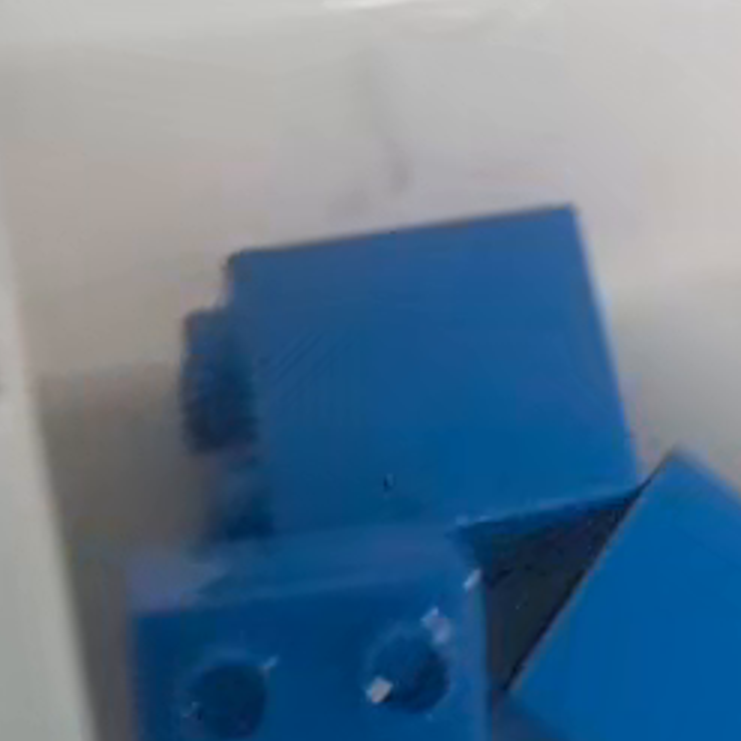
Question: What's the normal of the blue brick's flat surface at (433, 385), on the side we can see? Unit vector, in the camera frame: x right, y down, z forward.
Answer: (0.13, -0.35, -0.93)

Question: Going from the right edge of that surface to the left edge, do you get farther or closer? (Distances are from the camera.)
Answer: closer

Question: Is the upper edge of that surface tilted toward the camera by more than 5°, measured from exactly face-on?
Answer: no

